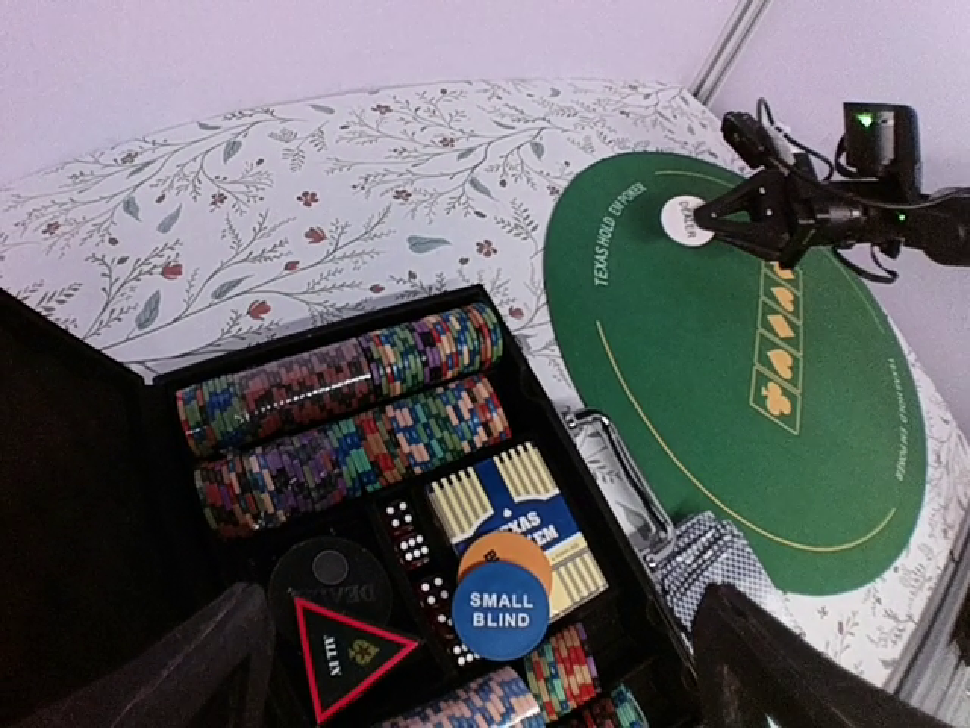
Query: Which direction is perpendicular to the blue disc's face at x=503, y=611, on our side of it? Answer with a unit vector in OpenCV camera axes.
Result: [0.28, -0.45, -0.85]
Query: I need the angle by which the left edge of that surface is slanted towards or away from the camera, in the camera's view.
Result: Towards the camera by 18°.
